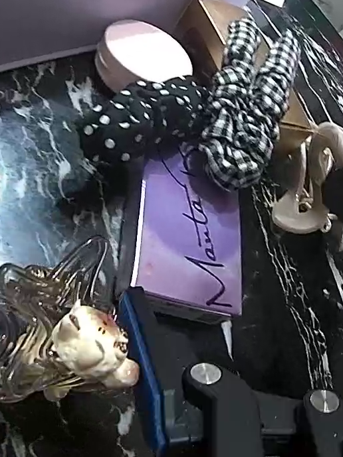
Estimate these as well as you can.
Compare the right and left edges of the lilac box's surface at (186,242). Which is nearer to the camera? Left
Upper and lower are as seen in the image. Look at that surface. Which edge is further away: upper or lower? Upper
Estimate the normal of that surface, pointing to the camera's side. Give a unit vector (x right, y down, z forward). (0.51, -0.40, -0.76)
